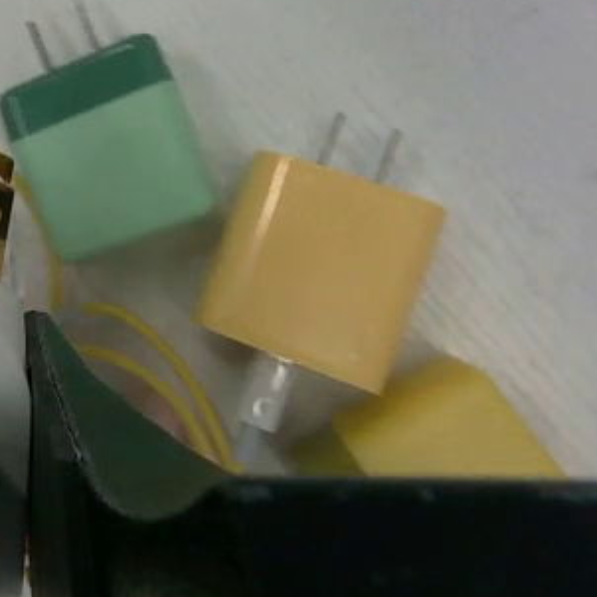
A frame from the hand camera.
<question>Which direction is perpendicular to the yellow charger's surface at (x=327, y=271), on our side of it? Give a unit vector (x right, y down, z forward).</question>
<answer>(0.14, 0.02, -0.99)</answer>
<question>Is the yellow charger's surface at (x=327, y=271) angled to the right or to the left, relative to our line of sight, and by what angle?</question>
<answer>10 degrees right</answer>
